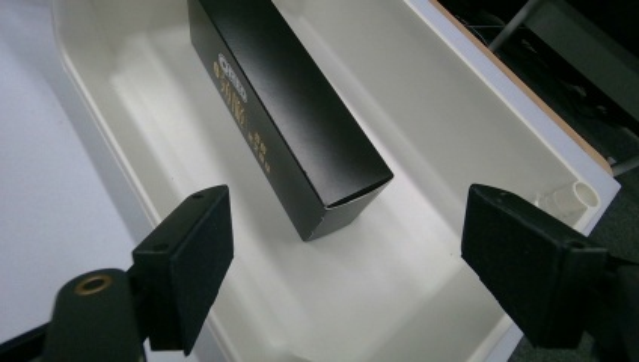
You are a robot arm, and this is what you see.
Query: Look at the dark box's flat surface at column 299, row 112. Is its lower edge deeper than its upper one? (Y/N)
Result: N
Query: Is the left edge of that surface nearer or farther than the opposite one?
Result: Nearer
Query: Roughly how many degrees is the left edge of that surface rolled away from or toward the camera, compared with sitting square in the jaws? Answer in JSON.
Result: {"direction": "toward", "degrees": 15}
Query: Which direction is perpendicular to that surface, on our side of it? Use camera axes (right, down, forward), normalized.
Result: (0.26, -0.45, -0.85)
